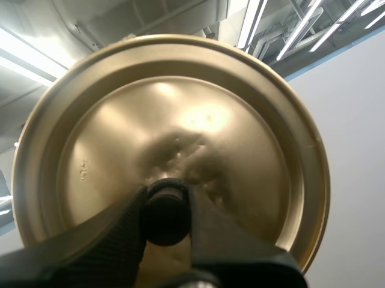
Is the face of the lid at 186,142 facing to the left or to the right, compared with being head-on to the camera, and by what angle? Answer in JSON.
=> {"direction": "left", "degrees": 2}
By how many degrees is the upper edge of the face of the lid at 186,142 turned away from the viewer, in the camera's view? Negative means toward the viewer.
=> -5
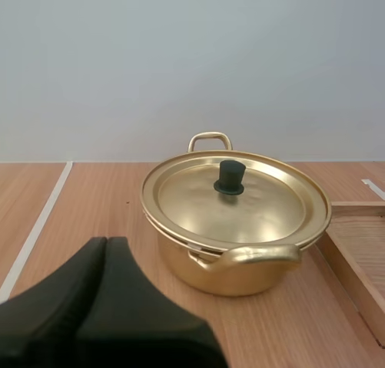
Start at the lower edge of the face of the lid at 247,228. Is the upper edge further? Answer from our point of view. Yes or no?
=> Yes.
